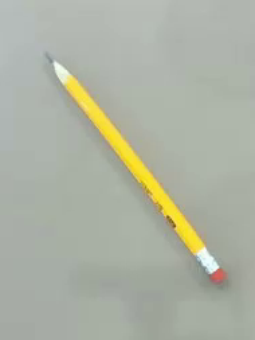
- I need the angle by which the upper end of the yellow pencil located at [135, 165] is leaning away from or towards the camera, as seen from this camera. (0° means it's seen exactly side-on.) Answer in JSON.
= {"direction": "away", "degrees": 18}
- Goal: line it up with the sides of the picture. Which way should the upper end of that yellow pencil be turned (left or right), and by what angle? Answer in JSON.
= {"turn": "right", "degrees": 38}
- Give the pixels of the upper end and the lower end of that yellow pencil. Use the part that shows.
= [45, 53] and [221, 281]
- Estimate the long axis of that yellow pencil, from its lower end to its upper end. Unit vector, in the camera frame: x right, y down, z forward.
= (-0.58, -0.76, 0.28)
